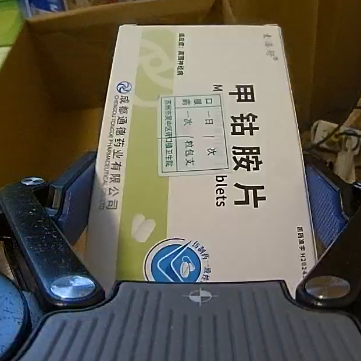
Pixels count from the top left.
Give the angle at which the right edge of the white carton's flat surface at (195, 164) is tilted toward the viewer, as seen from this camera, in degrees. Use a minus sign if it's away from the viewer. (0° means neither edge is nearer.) 0
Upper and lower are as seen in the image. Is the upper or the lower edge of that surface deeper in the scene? Upper.
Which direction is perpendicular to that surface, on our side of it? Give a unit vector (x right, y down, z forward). (-0.03, -0.47, -0.88)
